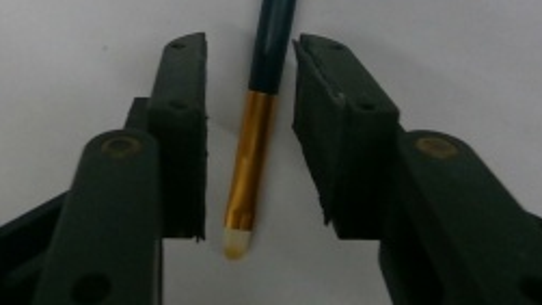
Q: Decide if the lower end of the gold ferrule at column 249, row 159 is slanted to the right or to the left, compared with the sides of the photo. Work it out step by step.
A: Ends: lower column 237, row 230; upper column 261, row 93
Result: to the left
